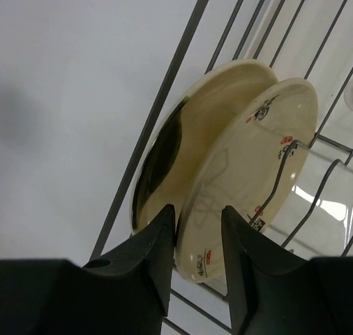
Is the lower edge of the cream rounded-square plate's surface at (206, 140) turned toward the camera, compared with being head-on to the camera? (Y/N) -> N
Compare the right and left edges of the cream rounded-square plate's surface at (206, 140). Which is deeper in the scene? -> The right edge.
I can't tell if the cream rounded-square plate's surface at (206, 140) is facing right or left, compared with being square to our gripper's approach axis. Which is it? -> Right.
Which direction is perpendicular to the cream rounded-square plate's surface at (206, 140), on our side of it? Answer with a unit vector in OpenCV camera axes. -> x=0.55, y=0.40, z=-0.74
